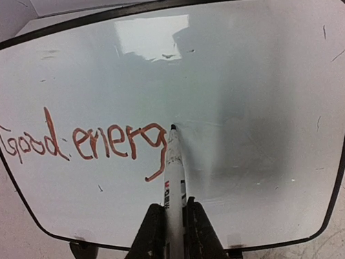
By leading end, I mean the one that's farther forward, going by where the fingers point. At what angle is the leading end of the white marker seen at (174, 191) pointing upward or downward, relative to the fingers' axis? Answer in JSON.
{"direction": "down", "degrees": 8}
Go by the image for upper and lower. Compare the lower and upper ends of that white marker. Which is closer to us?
Lower.
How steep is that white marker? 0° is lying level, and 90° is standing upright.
31 degrees.
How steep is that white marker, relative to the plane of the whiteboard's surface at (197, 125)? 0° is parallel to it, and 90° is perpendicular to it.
82 degrees.
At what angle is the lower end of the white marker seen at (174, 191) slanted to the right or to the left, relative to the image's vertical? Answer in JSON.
{"direction": "right", "degrees": 1}
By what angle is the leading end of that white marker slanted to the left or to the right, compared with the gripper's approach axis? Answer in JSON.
{"direction": "left", "degrees": 1}
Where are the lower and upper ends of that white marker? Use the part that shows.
(176, 258) and (173, 125)
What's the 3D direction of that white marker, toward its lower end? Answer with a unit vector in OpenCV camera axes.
[0.00, 0.45, -0.89]
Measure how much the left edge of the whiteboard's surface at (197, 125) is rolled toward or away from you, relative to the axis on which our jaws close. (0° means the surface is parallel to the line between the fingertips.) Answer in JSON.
{"direction": "away", "degrees": 8}
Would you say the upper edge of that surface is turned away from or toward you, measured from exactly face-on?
Toward.
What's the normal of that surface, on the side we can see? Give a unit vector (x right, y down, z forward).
[-0.14, 0.44, -0.89]
